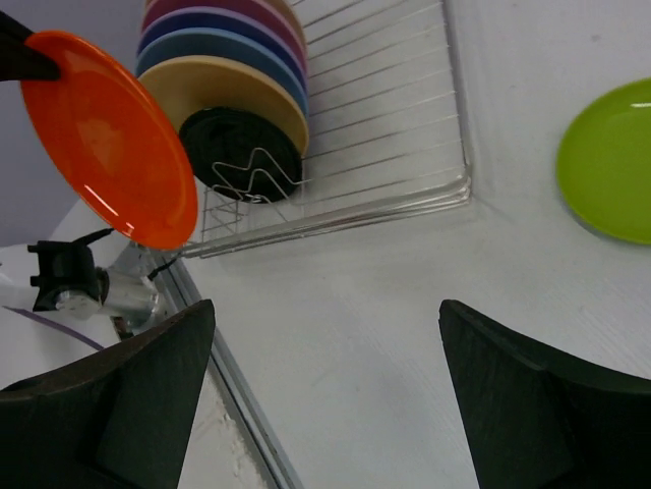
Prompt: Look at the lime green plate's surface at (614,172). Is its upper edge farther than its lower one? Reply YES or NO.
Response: YES

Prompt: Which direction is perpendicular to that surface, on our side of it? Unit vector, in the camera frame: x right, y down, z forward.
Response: (-0.48, -0.23, -0.85)

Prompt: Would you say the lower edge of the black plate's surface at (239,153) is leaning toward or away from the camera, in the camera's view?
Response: away

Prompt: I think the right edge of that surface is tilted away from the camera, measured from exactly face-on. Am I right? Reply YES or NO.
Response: NO

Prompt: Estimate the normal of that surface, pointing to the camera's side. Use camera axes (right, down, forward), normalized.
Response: (-0.16, 0.75, -0.64)

